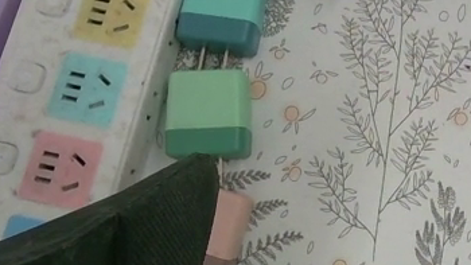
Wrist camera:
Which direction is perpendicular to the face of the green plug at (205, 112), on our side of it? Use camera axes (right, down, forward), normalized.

[-0.19, -0.18, -0.96]

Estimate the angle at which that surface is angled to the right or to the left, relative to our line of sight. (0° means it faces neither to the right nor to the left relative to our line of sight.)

14 degrees left

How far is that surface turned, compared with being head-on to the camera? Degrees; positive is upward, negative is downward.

13

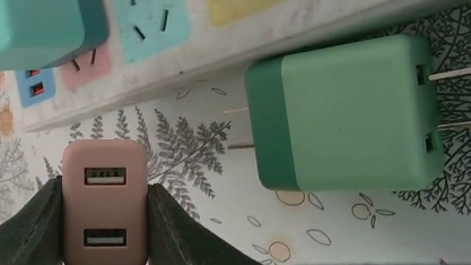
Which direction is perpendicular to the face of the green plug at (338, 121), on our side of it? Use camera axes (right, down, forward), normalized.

[-0.52, 0.14, -0.84]

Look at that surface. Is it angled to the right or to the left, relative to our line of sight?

left

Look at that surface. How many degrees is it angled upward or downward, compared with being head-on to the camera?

7 degrees down

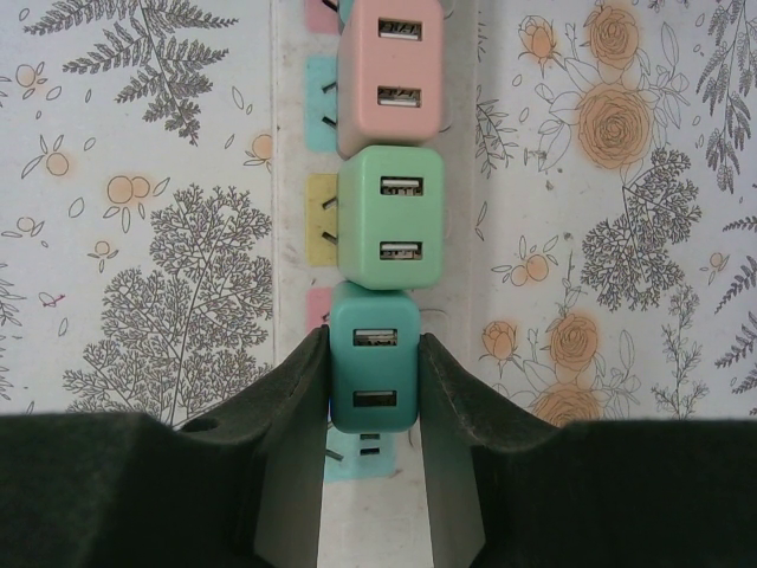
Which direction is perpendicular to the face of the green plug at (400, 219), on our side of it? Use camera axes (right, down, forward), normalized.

[0.16, 0.09, -0.98]

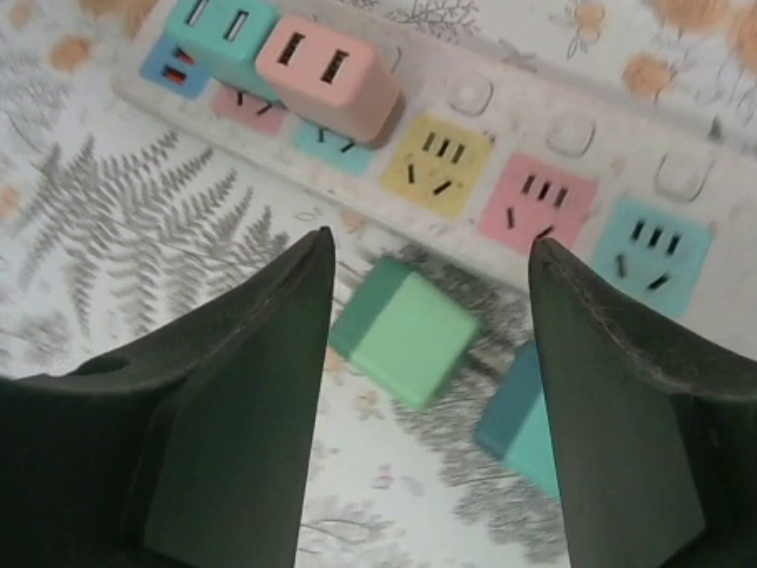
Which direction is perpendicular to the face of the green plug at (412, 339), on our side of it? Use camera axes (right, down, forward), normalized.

[-0.24, -0.11, -0.96]

